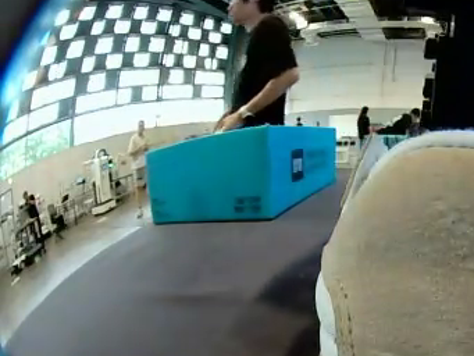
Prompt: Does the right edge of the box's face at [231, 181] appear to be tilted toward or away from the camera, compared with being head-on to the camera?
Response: Toward

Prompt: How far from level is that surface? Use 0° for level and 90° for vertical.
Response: 89°

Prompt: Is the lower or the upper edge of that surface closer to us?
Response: Upper

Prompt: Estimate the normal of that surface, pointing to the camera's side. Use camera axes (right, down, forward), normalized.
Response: [-0.55, 0.16, -0.82]

